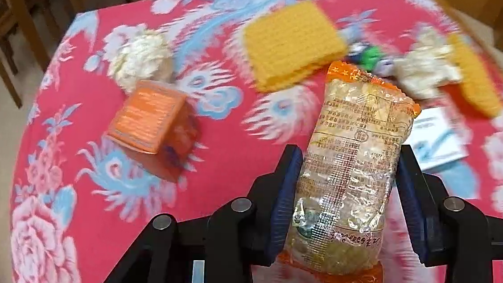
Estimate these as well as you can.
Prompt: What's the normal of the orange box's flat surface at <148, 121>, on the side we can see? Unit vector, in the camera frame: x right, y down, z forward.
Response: x=-0.09, y=-0.49, z=-0.87

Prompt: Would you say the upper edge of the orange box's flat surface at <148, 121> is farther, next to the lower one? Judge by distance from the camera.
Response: yes

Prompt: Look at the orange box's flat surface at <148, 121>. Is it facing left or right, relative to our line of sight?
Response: left

